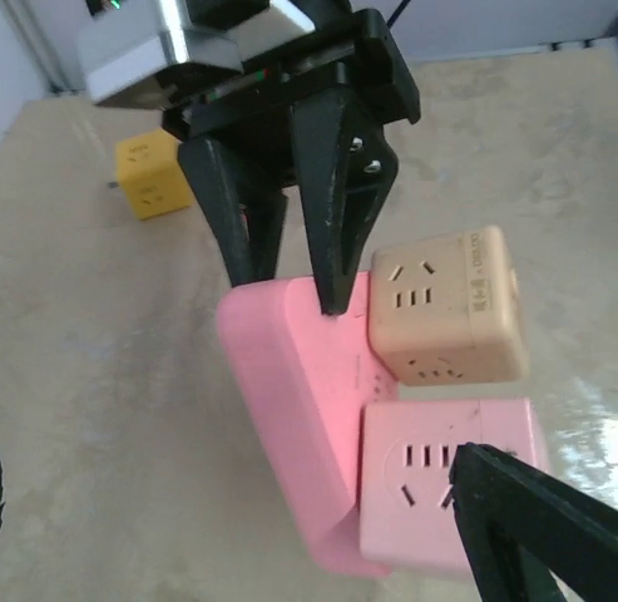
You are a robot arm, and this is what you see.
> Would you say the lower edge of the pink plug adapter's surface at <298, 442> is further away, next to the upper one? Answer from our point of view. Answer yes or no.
Yes.
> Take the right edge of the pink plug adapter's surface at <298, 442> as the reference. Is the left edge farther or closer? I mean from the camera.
Farther.
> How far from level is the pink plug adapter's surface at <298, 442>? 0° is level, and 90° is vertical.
57 degrees.
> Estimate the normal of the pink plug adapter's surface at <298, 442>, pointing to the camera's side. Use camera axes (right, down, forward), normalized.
(-0.25, 0.39, -0.89)
